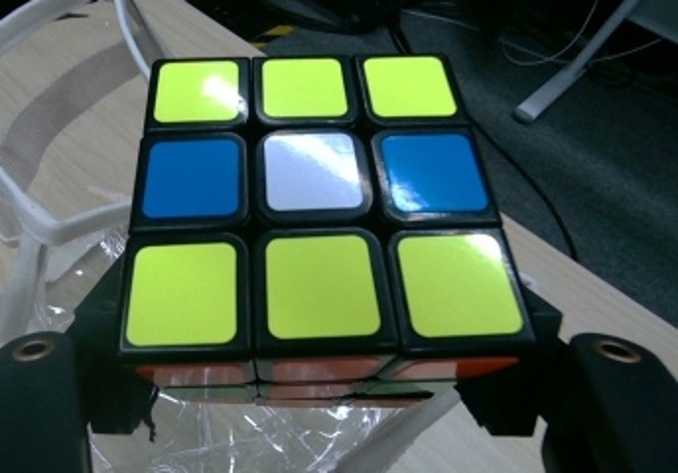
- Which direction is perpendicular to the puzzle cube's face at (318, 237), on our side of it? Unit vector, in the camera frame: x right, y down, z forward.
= [0.15, -0.44, -0.89]
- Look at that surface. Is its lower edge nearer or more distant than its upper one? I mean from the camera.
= nearer
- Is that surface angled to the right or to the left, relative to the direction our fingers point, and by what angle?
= to the left by 1°
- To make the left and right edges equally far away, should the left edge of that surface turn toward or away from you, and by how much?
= turn it away from me by 7°
